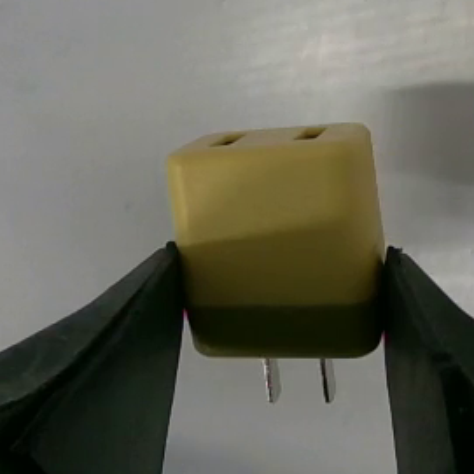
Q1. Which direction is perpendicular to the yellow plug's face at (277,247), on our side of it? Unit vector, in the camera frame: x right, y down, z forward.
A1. [-0.28, 0.31, -0.91]

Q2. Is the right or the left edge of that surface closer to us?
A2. Right.

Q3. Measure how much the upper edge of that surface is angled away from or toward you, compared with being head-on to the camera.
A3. Toward by 19°.

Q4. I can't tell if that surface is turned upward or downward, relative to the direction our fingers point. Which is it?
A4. Up.

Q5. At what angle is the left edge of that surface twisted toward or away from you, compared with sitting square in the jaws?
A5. Away by 10°.

